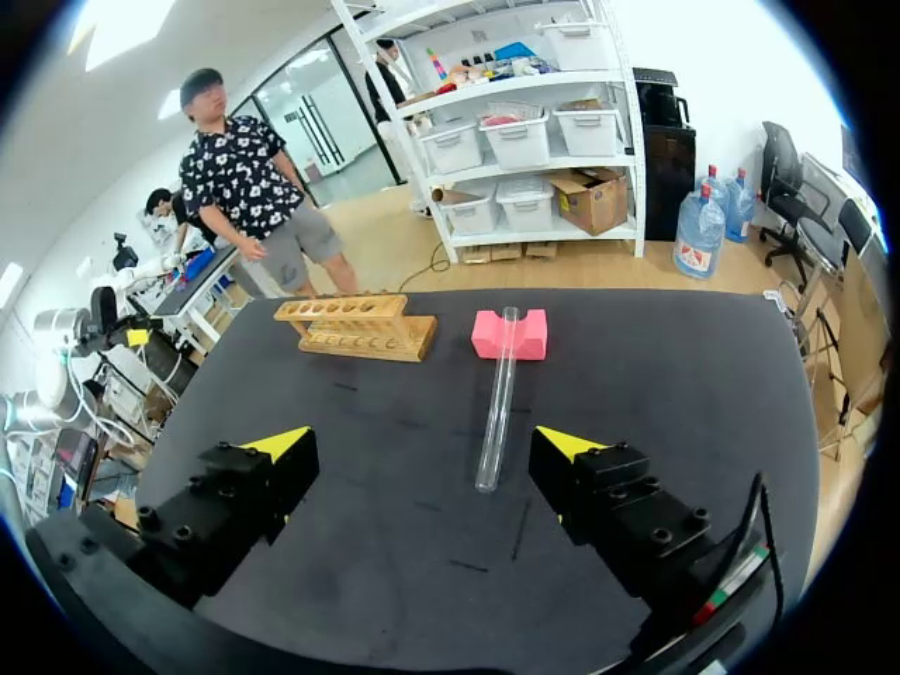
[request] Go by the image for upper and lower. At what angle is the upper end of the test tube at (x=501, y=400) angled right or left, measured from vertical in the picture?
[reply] right by 8°
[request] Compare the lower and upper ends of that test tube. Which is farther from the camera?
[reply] the upper end
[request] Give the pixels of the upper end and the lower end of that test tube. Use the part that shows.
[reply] (x=512, y=307) and (x=485, y=493)
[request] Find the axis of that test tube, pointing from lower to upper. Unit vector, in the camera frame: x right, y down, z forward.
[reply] x=0.20, y=-0.85, z=0.49
